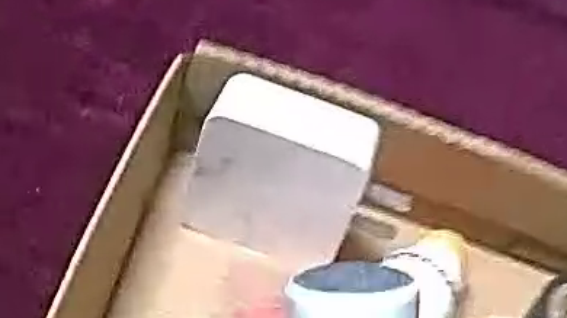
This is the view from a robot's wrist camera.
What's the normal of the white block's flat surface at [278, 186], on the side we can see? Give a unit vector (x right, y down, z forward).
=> x=-0.16, y=0.51, z=-0.84
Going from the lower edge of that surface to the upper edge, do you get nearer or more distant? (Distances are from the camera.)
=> Nearer.
